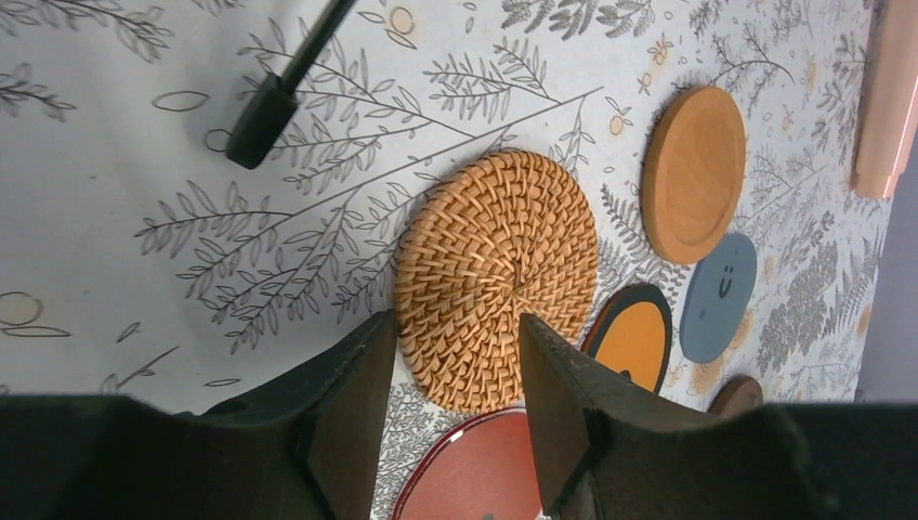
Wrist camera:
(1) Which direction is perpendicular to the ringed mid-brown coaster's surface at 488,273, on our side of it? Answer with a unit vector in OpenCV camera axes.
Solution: (0.56, 0.19, -0.81)
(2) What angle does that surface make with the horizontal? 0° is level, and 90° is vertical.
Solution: 2 degrees
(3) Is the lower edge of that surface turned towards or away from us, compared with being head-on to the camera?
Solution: Away
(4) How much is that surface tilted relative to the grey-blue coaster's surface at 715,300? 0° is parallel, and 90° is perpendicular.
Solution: 2 degrees
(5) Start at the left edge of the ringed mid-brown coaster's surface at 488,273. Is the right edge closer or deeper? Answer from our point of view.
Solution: Deeper
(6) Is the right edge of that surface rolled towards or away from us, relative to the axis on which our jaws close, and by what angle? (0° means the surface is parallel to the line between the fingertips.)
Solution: 34 degrees away
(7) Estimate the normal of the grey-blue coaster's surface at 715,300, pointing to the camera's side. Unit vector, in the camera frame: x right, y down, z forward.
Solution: (0.58, 0.20, -0.79)
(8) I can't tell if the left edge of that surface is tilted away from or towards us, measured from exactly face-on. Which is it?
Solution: Towards
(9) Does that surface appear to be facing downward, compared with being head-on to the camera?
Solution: Yes
